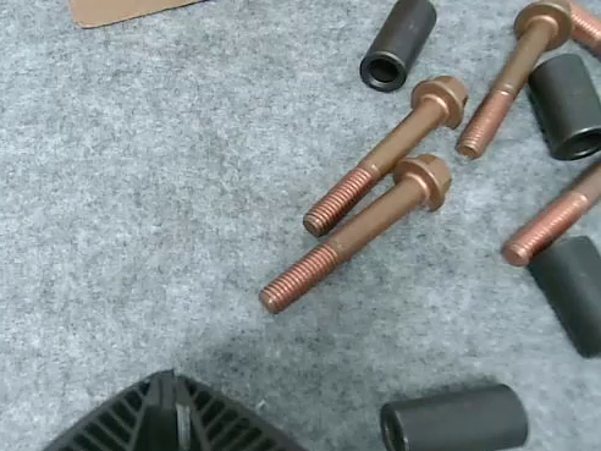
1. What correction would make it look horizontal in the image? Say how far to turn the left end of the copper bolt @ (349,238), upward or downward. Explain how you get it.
Ends: left (265,306); right (444,163)
Result: turn it up by 39 degrees
